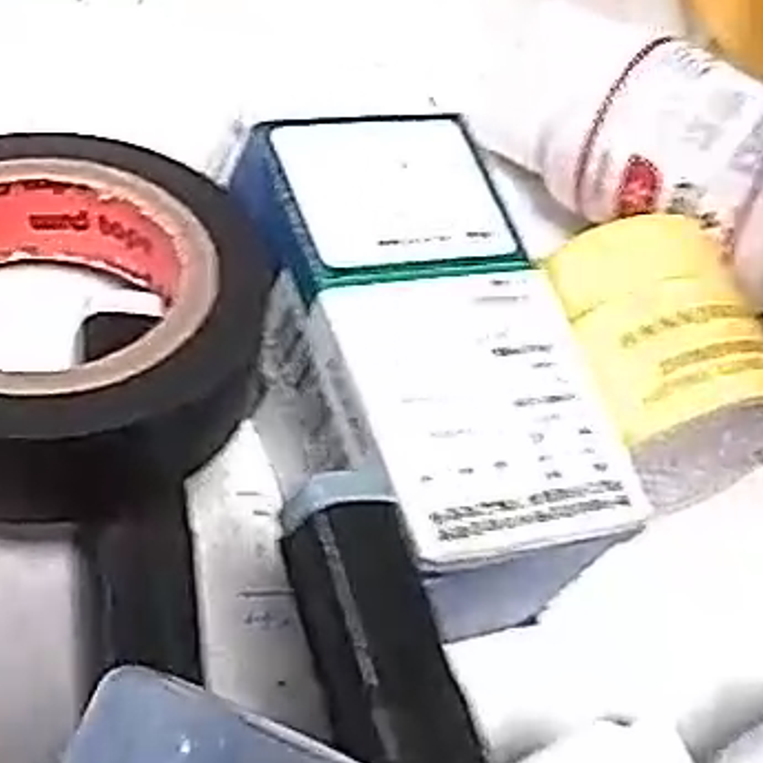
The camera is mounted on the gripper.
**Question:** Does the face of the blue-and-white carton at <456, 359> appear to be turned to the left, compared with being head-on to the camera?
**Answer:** No.

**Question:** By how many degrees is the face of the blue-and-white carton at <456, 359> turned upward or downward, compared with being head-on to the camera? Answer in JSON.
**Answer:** {"direction": "up", "degrees": 35}

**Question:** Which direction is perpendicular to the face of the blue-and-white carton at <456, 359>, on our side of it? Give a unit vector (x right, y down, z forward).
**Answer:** x=0.34, y=-0.52, z=-0.79

